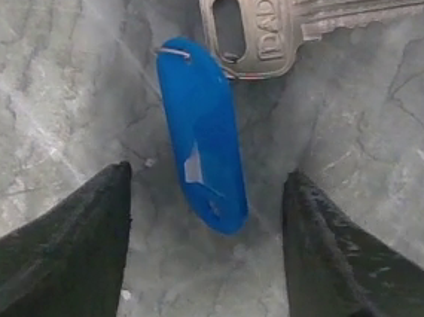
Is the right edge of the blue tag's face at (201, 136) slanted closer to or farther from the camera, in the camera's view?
closer
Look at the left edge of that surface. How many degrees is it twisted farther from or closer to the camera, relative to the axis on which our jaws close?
44 degrees farther
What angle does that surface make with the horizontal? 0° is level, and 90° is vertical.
50 degrees
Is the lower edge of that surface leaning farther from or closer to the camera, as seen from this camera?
farther
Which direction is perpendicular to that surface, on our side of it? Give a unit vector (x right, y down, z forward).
(-0.71, 0.46, -0.53)
